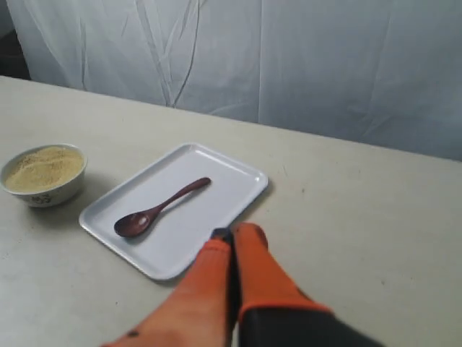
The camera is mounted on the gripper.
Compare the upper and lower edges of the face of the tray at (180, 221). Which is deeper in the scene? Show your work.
Normal (right, down, forward): x=0.00, y=-0.77, z=-0.64
Result: upper
